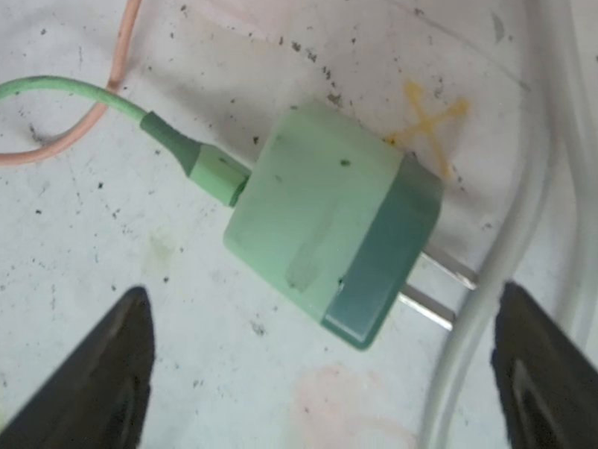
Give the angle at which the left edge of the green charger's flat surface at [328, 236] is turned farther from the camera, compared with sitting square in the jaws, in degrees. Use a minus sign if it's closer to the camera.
16

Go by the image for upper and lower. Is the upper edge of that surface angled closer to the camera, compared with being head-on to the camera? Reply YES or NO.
YES

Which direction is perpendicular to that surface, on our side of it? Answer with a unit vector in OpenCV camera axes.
(-0.30, 0.37, -0.88)

